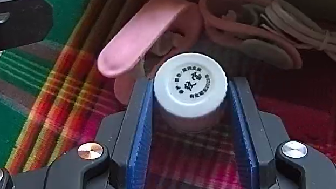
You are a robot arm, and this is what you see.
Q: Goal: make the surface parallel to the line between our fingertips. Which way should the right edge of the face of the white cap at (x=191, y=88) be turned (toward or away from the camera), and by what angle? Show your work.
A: Normal (right, down, forward): [-0.13, -0.39, -0.91]
Line between the fingertips: [1.00, 0.01, -0.05]
Result: Turn it 5° away from the camera.
